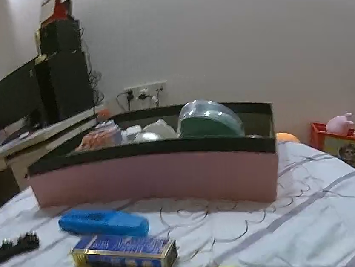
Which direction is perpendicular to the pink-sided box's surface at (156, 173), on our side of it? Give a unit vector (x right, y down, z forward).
(-0.30, 0.21, -0.93)

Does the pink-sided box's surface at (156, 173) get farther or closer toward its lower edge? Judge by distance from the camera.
Farther.

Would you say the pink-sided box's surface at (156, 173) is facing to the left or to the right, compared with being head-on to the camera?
To the left.

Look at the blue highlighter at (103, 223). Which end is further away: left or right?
The left end.

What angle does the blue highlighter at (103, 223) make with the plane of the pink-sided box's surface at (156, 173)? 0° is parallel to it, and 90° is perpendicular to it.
9 deg.

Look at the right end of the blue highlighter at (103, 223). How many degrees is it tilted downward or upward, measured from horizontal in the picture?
Downward by 3 deg.

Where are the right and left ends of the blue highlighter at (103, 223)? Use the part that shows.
(149, 226) and (58, 221)

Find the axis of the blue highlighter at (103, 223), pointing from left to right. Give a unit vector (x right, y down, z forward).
(0.88, -0.05, -0.47)

